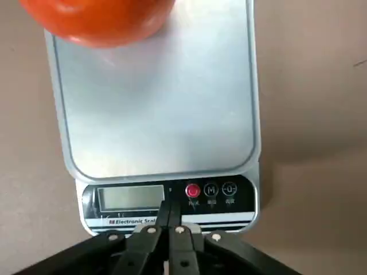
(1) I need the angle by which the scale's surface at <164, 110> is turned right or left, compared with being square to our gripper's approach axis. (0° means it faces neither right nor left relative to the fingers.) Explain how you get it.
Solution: Normal (right, down, forward): [-0.04, 0.10, -0.99]
Fingers: [0.02, -0.11, 0.99]
Result: Left by 1 deg.
